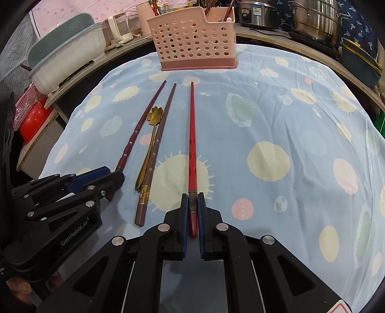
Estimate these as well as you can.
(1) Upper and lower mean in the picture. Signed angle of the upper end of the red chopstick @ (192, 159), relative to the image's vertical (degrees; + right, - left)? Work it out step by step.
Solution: Ends: upper (192, 81); lower (192, 237)
Result: 0
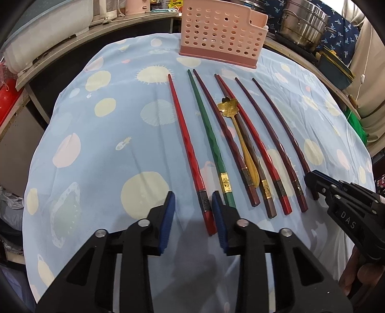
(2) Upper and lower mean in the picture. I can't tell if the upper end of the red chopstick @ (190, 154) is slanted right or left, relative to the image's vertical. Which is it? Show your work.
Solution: Ends: upper (168, 74); lower (213, 234)
Result: Left
